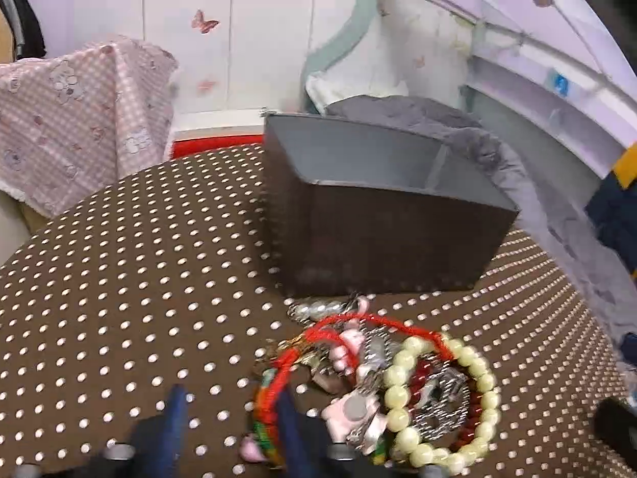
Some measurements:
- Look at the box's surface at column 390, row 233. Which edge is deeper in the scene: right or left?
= Right.
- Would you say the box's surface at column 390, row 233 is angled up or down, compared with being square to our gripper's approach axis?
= Down.
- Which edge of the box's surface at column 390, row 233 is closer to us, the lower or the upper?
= Upper.
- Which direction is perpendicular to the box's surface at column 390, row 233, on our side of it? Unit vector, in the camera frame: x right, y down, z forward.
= (0.26, 0.63, -0.73)
